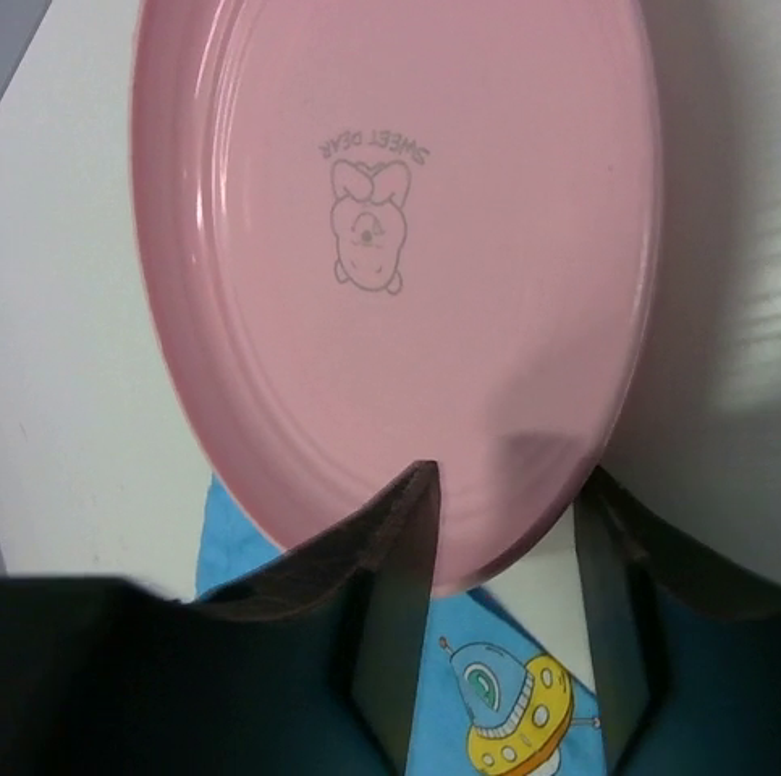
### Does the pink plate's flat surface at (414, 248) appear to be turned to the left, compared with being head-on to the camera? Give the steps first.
Normal (right, down, forward): x=-0.73, y=0.11, z=-0.67
Result: Yes.

